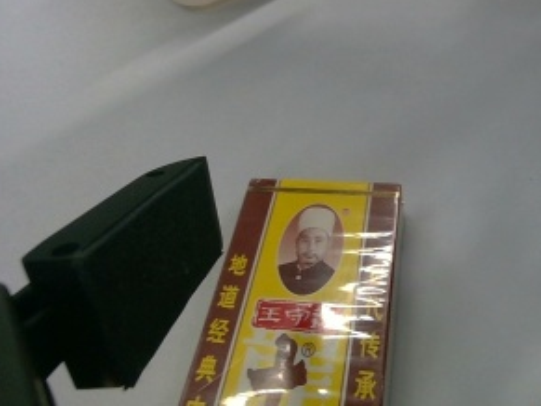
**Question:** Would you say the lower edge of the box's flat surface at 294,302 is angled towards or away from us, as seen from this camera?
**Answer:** towards

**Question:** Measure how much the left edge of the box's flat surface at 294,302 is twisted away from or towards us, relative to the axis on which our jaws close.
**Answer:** away by 3°

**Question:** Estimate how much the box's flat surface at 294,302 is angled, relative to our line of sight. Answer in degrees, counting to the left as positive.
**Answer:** 16

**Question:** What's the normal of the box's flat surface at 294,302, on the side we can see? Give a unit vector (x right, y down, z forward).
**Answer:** x=-0.29, y=-0.51, z=-0.81

